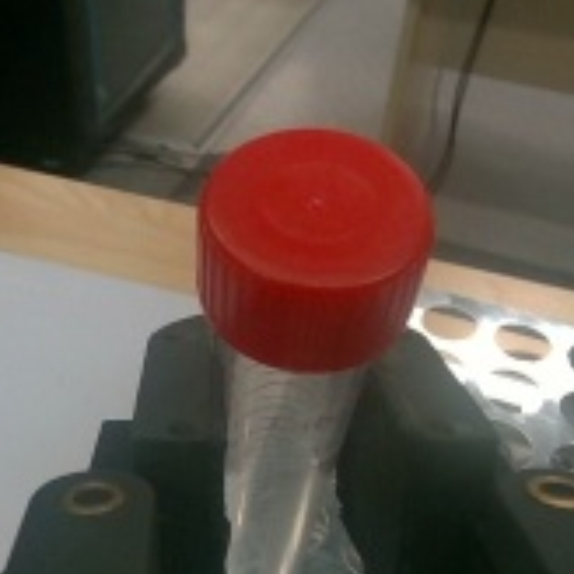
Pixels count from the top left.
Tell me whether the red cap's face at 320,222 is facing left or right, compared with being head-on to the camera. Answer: Right.
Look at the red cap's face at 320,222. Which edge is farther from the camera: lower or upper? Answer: The upper edge.
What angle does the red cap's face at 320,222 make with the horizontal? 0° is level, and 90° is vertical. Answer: 15 deg.
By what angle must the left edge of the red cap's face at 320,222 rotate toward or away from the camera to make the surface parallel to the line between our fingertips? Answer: Turn it away from the camera by 1 deg.
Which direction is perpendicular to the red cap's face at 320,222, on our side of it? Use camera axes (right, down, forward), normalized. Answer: x=0.08, y=-0.58, z=-0.81
